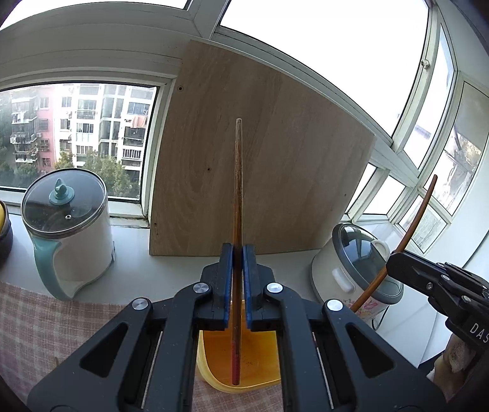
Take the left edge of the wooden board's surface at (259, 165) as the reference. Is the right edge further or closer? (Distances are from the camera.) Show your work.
Normal (right, down, forward): (0.38, 0.51, -0.77)
Result: further

